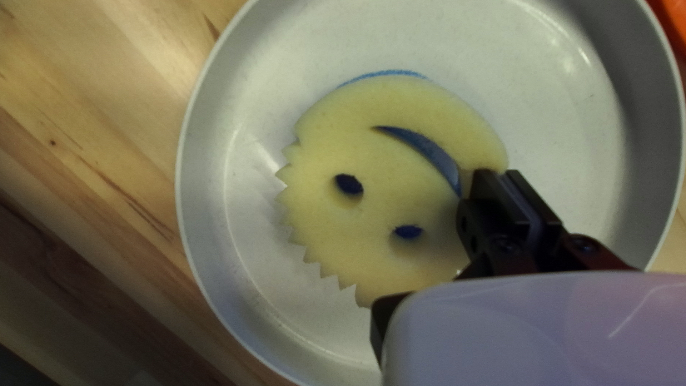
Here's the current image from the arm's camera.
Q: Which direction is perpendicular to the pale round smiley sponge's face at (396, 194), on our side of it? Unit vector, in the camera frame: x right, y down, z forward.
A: x=-0.16, y=0.41, z=-0.90
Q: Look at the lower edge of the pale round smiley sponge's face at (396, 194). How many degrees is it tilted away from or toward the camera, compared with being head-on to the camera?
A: 24 deg away
